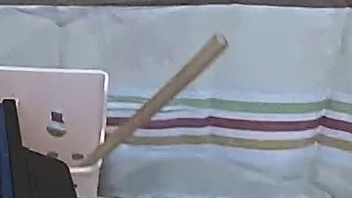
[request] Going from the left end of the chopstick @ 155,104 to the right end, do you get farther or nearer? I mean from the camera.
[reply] nearer
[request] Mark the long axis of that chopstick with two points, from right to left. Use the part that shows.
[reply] 224,38 and 81,167
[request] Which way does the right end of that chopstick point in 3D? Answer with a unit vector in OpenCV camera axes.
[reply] x=0.59, y=-0.51, z=-0.63
